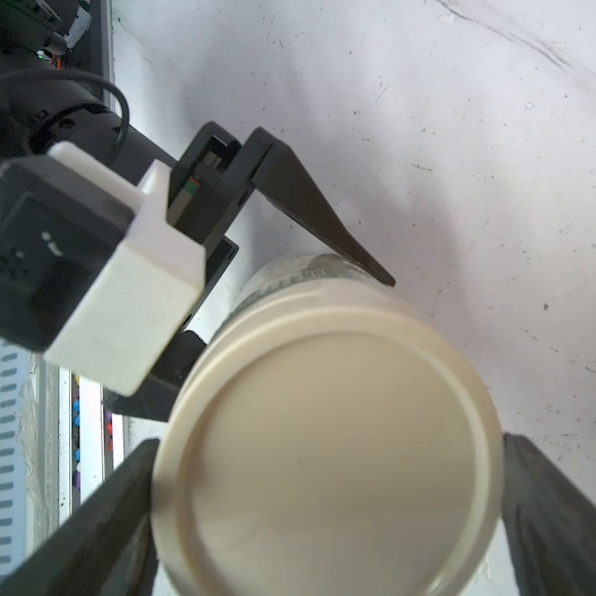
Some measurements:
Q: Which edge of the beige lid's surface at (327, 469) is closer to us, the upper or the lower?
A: upper
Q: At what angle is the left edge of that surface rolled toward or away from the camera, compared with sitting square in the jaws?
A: toward by 1 degree
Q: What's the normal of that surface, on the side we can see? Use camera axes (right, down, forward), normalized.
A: (-0.06, 0.16, -0.99)
